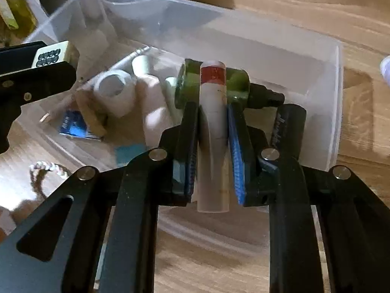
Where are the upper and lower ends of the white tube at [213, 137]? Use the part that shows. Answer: [214, 61] and [213, 212]
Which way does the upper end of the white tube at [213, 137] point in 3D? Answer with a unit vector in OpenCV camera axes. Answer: [0.04, -0.98, 0.19]
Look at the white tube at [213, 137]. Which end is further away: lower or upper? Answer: Upper
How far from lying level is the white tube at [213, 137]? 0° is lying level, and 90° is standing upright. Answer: 9 degrees
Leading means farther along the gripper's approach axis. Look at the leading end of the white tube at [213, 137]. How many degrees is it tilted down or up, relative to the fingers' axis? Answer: 41 degrees up
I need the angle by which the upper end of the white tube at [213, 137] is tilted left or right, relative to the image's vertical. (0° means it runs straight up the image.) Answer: 1 degree right
